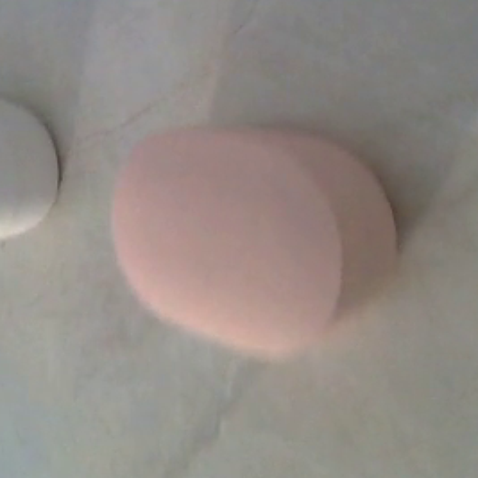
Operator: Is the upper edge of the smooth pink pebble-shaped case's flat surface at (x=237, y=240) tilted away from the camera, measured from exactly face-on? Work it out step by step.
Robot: Normal (right, down, forward): x=-0.65, y=0.17, z=-0.74
Result: No.
